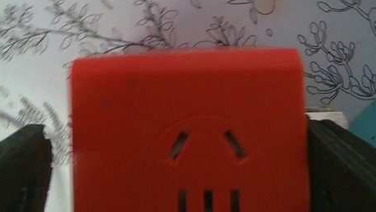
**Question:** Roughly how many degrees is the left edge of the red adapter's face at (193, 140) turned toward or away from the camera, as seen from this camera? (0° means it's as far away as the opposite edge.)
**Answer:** 2° toward the camera

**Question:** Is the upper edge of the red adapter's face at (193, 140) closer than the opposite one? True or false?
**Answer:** true

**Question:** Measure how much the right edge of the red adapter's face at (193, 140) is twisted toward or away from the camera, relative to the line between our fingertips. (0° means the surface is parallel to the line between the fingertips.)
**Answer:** 1° away from the camera

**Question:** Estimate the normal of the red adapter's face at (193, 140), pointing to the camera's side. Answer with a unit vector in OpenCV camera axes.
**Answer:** x=0.02, y=0.17, z=-0.99

